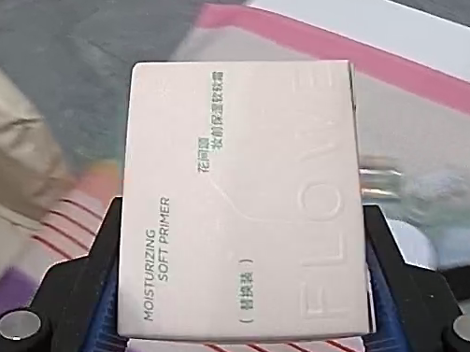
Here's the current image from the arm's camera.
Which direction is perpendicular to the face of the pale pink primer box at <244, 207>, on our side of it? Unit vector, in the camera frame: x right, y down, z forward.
x=-0.10, y=-0.28, z=-0.95

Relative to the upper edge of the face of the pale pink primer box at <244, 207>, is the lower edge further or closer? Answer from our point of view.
Closer

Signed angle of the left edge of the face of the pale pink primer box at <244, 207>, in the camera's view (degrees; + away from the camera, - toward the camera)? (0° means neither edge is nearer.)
5

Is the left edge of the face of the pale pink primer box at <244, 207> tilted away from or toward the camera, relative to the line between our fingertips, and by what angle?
Away from the camera by 5°

